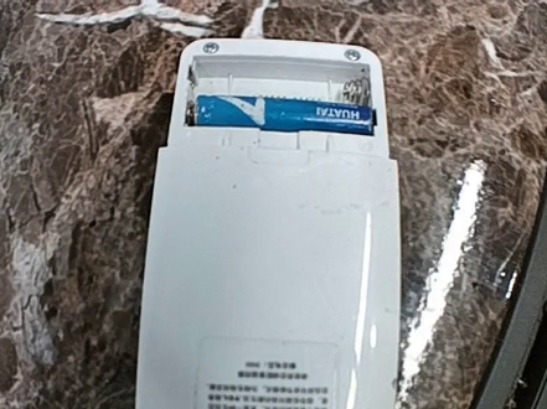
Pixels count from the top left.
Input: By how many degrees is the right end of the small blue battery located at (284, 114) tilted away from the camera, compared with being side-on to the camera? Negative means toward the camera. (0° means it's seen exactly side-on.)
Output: 3
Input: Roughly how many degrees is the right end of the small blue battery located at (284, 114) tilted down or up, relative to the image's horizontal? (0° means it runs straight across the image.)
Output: 4° down.
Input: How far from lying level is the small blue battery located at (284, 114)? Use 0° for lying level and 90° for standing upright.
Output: 6°.
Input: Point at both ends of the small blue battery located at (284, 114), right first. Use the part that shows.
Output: (373, 123) and (195, 111)
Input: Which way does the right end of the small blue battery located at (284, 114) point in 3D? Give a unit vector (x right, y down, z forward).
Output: x=1.00, y=0.06, z=0.03
